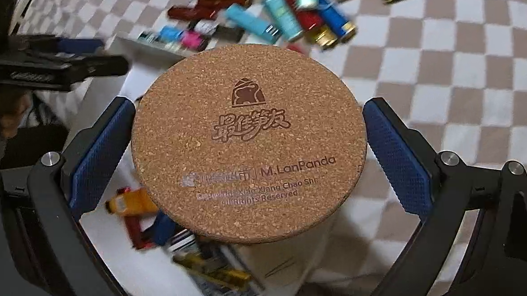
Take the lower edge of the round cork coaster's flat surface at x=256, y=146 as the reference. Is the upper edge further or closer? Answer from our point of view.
further

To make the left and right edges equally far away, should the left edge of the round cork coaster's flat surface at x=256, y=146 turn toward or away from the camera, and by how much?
0°

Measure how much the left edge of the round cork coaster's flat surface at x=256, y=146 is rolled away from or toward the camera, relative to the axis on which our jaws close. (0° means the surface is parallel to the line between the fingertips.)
away from the camera by 1°

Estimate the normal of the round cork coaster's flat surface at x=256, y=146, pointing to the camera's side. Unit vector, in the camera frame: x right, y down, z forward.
[0.03, -0.31, -0.95]

